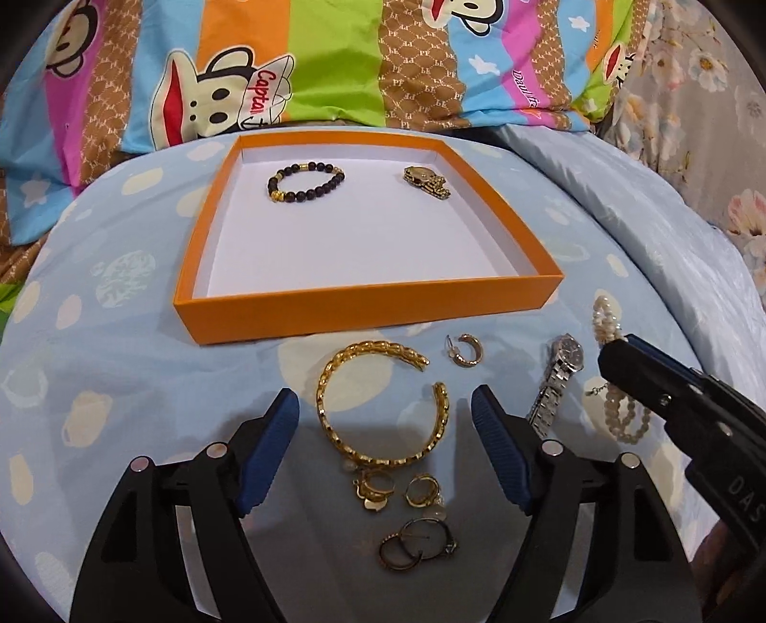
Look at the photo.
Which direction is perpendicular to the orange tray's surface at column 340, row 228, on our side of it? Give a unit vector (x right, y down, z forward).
[0.17, -0.59, -0.79]
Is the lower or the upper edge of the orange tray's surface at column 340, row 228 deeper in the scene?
The upper edge.
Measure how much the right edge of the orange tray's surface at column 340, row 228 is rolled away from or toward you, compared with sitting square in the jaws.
Away from me by 9 degrees.
